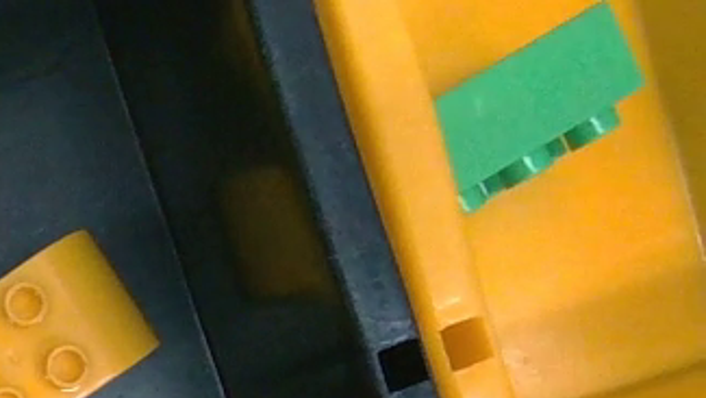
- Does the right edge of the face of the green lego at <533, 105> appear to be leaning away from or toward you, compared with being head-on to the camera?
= Away.
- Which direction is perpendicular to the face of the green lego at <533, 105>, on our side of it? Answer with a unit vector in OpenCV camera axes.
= (0.39, -0.23, -0.89)
